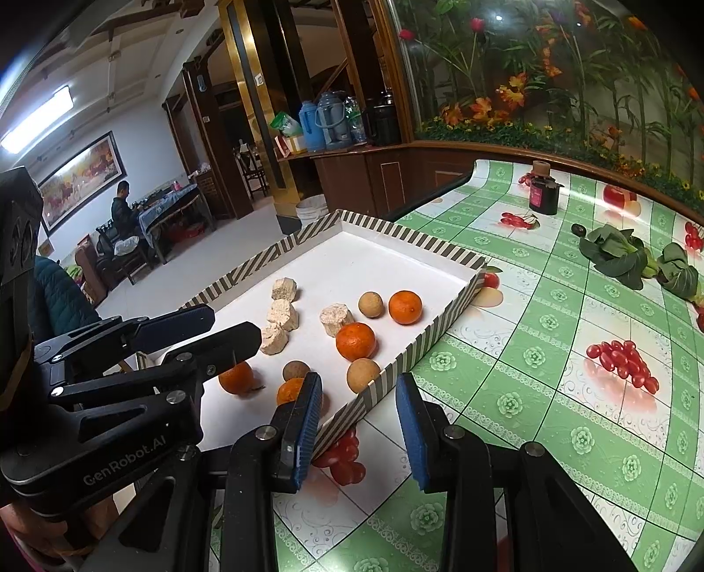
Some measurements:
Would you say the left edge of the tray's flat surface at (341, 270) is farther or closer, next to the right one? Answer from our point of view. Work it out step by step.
Normal (right, down, forward): (-0.16, -0.77, -0.62)
Result: farther
